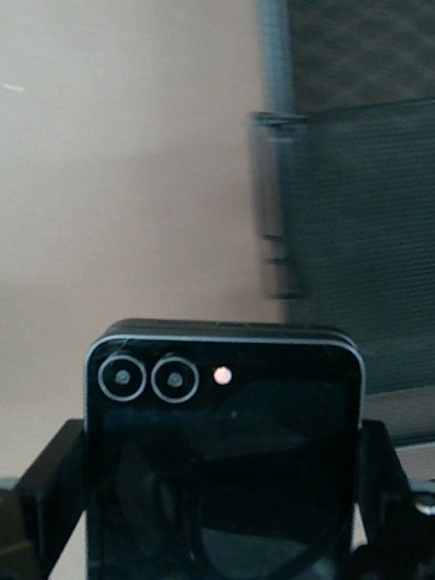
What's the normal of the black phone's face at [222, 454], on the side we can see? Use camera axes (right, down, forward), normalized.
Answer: x=-0.06, y=0.20, z=-0.98
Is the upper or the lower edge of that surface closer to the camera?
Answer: upper
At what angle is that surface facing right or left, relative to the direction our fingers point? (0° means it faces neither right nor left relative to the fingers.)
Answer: right by 1°
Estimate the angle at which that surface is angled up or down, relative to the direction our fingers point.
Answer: 0°
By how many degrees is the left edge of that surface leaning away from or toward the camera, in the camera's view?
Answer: away by 3°
